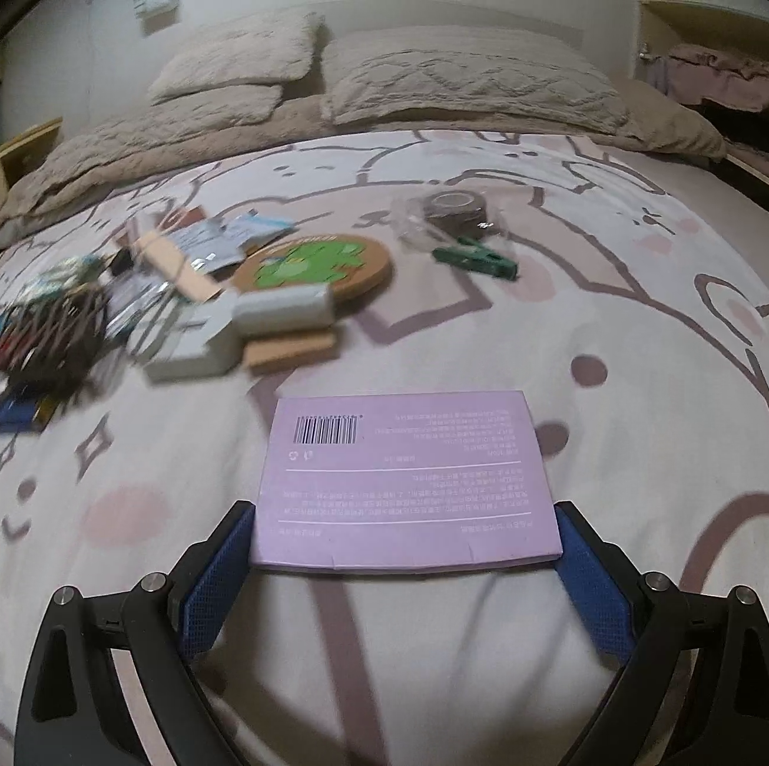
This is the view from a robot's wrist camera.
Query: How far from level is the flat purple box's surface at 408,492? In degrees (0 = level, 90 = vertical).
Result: 1 deg
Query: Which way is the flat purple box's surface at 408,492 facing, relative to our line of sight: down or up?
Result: up
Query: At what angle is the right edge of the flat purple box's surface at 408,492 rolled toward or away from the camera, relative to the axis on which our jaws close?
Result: 2 deg toward the camera
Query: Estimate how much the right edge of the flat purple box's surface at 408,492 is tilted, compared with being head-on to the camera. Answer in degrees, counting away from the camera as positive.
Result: -1
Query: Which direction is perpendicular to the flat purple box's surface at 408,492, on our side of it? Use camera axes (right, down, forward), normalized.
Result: [-0.07, -0.68, -0.73]
